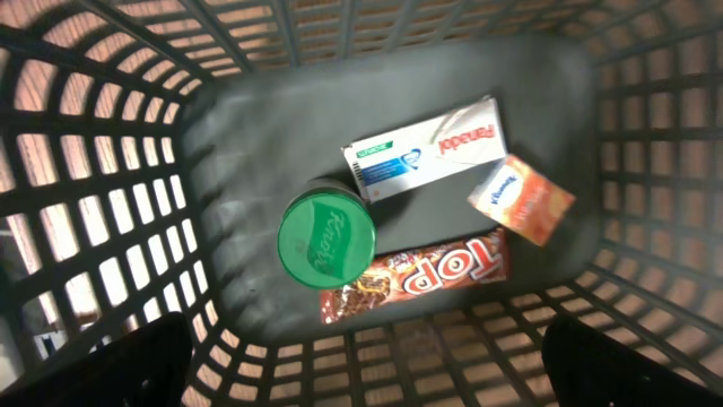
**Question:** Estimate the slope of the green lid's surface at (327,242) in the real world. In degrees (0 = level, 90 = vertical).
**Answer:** 0 degrees

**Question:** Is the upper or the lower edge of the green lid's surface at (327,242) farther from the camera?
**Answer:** the lower edge

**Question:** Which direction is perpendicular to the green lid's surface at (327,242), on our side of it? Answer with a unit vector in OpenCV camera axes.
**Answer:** x=0.10, y=0.16, z=-0.98

